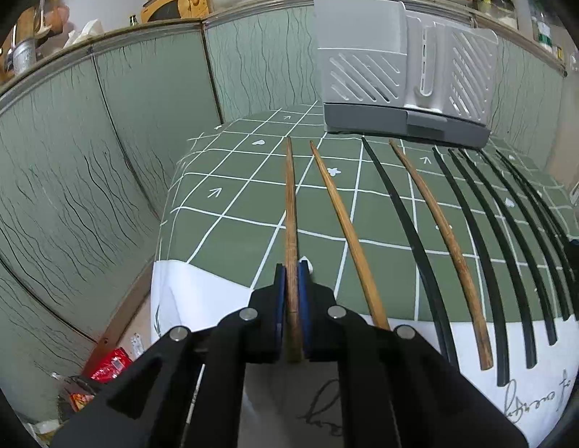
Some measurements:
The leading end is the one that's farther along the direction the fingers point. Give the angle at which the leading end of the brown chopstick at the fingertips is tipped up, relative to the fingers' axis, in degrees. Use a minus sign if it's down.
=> 27
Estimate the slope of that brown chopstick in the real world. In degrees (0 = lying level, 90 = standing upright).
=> 2 degrees.
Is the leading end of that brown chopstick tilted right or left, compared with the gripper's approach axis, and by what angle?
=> 0 degrees.
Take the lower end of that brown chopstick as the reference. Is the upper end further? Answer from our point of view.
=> Yes.
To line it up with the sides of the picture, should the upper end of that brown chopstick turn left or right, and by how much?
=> Turn it 1 degree right.
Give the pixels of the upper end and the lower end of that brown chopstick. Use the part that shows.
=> (289, 136) and (293, 362)
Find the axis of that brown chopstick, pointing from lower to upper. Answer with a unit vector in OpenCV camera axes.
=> (-0.01, -0.69, 0.72)
